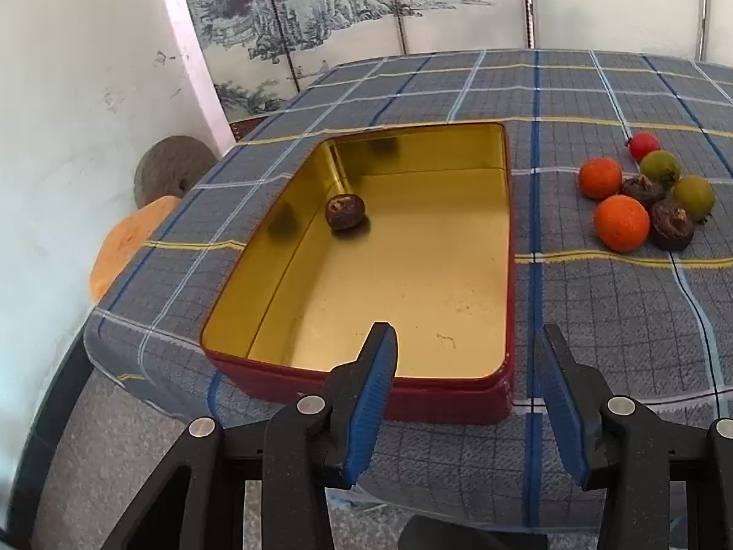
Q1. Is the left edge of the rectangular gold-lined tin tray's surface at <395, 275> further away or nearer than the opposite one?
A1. Further away

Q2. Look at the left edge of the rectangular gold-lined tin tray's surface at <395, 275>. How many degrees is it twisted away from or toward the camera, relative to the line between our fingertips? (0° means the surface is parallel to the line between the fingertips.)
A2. Away by 7°

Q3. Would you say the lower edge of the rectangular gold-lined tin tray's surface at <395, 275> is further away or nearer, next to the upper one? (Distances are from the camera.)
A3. Nearer

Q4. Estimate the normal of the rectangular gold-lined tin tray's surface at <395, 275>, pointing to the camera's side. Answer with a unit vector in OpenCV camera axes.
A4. [-0.28, -0.67, -0.69]

